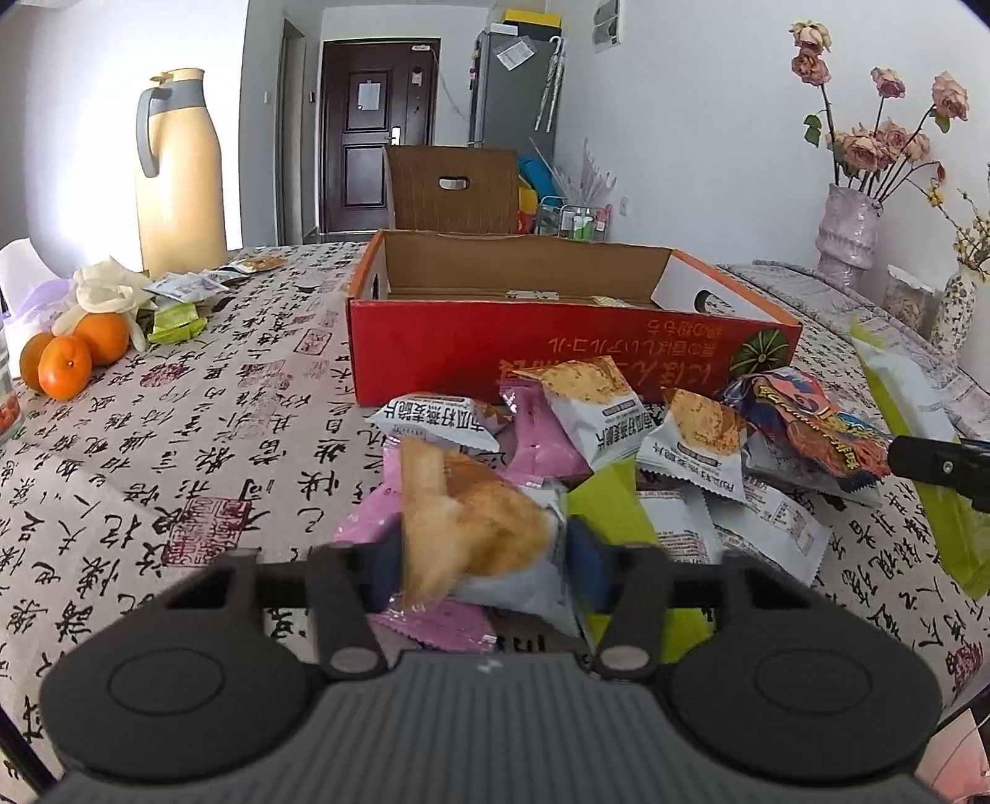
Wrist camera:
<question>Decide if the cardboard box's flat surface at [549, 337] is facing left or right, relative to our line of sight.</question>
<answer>Right</answer>
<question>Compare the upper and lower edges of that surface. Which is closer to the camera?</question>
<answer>The upper edge</answer>
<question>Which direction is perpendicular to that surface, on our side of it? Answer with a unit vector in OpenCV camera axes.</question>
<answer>x=0.14, y=0.56, z=-0.82</answer>
